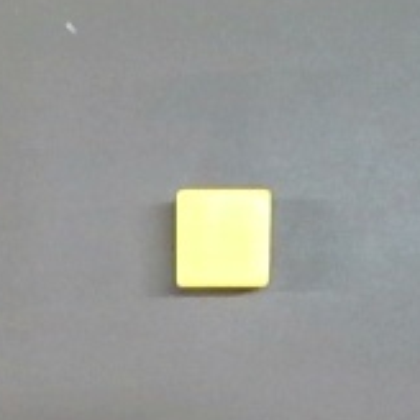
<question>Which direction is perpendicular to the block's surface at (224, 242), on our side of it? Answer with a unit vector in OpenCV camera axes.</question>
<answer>(-0.09, 0.06, -0.99)</answer>
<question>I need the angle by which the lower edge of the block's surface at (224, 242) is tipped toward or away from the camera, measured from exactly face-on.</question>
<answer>Away by 5 degrees.</answer>
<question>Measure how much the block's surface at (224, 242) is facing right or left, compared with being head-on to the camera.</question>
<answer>Left by 5 degrees.</answer>
